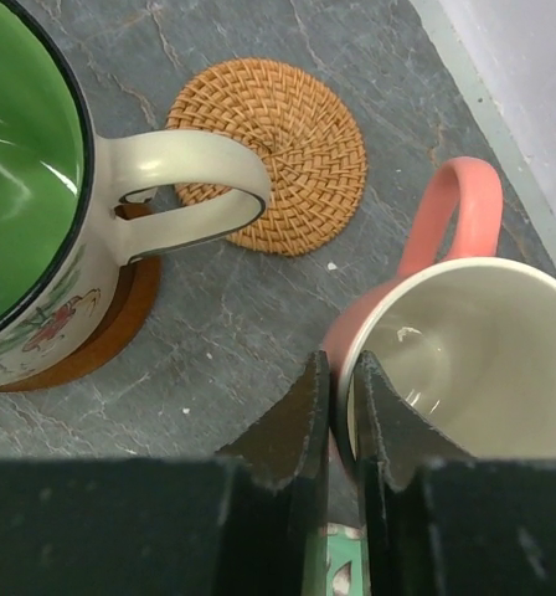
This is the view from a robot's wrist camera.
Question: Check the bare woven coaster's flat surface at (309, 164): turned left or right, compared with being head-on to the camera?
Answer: right

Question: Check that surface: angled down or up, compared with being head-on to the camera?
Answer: up

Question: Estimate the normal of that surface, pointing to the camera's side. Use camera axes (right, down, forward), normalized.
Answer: (0.21, -0.13, -0.97)

